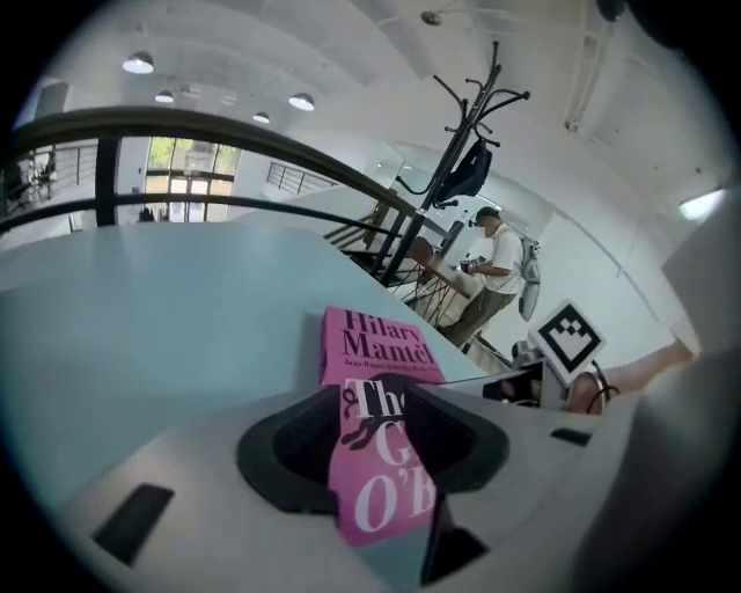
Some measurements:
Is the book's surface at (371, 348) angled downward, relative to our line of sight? Nope
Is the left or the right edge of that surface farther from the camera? The right edge
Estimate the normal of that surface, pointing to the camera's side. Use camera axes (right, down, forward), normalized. x=0.39, y=-0.79, z=-0.48
